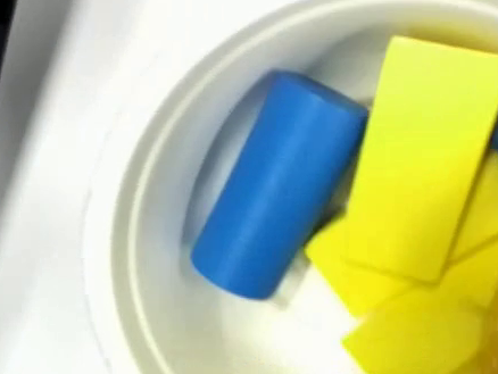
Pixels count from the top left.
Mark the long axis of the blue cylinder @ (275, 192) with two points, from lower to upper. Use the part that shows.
(224, 289) and (330, 88)
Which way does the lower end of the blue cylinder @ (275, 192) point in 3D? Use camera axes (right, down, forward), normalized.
(-0.42, 0.84, 0.34)
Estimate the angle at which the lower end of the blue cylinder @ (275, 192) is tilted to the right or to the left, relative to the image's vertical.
left by 28°
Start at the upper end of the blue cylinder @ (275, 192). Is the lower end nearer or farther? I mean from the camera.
farther
